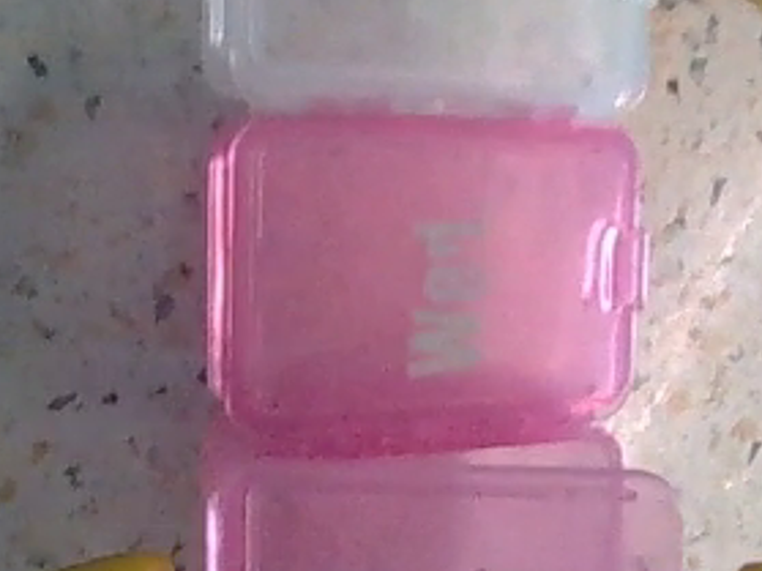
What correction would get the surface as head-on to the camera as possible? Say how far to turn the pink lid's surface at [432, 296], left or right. Turn it left by 18 degrees
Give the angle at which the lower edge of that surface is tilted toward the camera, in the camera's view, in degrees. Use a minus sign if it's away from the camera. -8
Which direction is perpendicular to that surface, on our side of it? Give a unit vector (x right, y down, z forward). [0.27, 0.13, -0.95]
